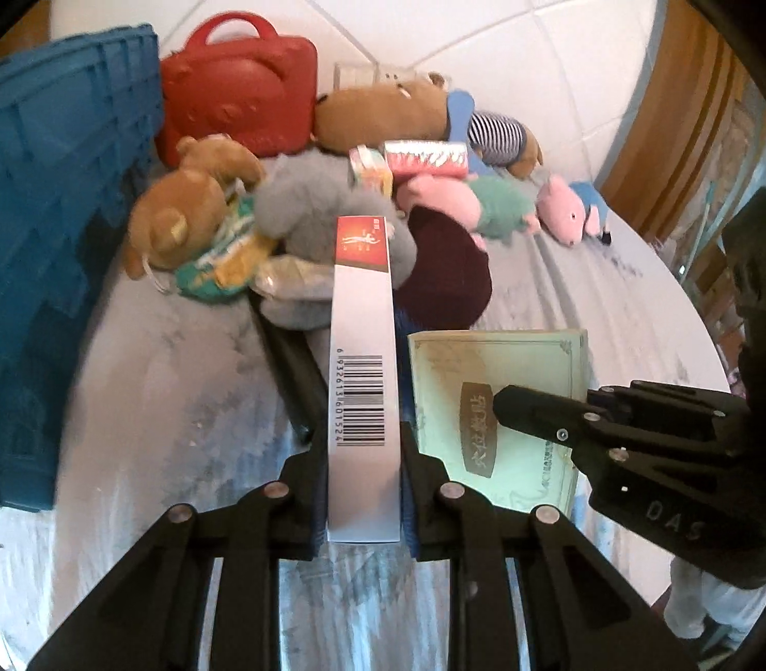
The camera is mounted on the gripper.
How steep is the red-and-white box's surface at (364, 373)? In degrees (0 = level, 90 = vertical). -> 9°.
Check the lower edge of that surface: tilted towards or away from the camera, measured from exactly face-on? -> Towards.
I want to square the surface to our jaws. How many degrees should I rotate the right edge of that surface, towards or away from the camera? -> 0°.
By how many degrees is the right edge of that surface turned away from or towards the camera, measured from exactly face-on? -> 1° away.
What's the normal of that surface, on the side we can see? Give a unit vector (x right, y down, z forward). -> x=0.07, y=-0.46, z=-0.88
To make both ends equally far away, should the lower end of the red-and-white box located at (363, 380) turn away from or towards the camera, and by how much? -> Turn it 26° away from the camera.
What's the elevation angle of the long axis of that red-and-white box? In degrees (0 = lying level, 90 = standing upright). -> 7°.
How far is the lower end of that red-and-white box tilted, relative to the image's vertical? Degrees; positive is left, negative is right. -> -1
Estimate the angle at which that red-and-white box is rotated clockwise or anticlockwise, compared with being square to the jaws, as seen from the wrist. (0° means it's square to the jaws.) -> 1° anticlockwise.
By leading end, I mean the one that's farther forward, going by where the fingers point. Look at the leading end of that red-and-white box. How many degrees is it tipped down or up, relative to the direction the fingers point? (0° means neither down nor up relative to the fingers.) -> 49° up.
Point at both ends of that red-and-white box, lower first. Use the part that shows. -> (366, 543) and (359, 216)
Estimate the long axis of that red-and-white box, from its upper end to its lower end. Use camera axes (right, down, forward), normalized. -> x=0.05, y=0.89, z=-0.46
